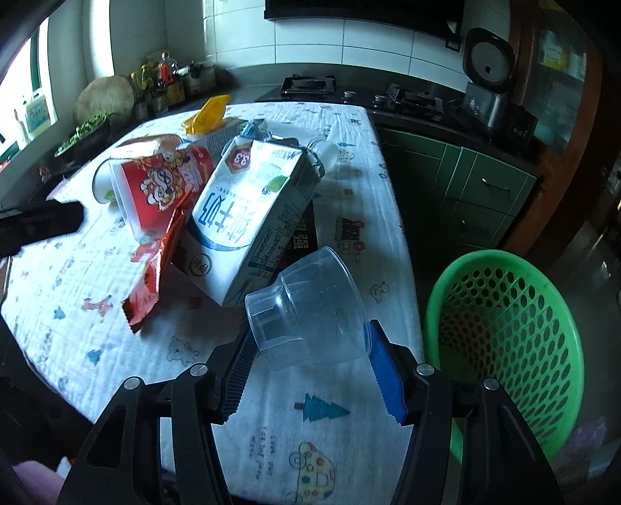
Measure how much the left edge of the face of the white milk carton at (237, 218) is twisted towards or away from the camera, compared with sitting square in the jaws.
20 deg away
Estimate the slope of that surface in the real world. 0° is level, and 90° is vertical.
34 deg
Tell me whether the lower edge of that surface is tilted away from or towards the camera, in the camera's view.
towards
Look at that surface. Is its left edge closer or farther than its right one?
farther
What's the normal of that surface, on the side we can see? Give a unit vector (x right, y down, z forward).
[-0.34, -0.24, -0.91]
